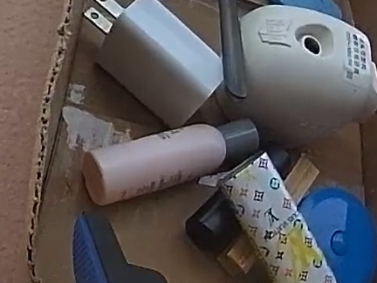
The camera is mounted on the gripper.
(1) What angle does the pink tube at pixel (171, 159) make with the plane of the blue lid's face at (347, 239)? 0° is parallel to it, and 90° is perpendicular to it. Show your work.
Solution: Ends: right (258, 135); left (83, 181)
Axis, left to right (right, down, forward): (0.82, -0.20, 0.54)
Other normal: (0.39, -0.36, -0.85)
Result: 4 degrees
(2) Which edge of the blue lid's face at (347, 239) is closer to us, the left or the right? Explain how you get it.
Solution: Normal (right, down, forward): (0.39, -0.36, -0.85)
Result: the left edge
